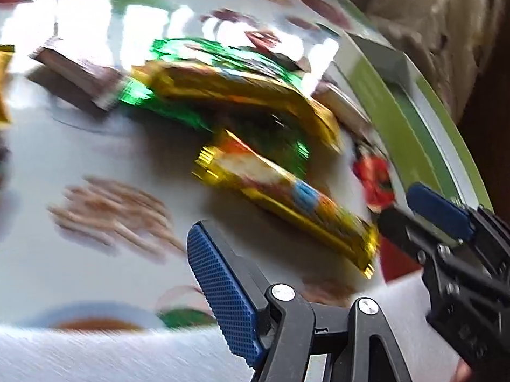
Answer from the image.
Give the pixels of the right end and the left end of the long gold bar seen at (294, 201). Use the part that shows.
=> (379, 261) and (204, 145)
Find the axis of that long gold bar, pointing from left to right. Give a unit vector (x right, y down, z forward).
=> [0.83, 0.51, 0.21]
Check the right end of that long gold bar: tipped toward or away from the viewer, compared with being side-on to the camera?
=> away from the viewer
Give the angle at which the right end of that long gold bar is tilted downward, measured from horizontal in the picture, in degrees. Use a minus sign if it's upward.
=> 34
